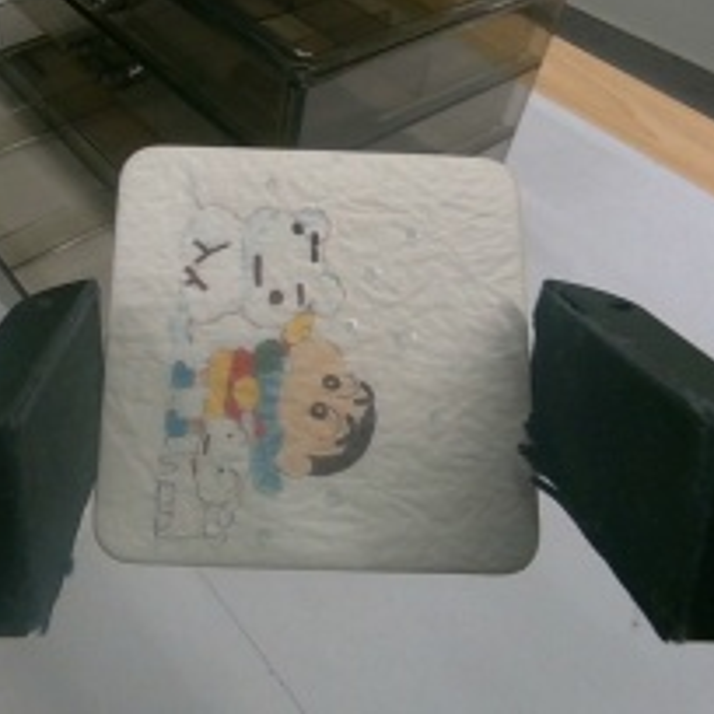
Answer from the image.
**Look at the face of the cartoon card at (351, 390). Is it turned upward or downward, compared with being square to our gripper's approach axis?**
upward

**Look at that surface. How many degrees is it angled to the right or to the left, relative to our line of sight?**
to the right by 10 degrees

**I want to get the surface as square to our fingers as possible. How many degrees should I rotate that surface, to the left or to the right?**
turn it to the left by 2 degrees

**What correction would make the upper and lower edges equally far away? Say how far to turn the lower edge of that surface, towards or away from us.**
turn it away from us by 7 degrees

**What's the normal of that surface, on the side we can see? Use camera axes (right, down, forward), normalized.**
x=0.17, y=-0.17, z=-0.97

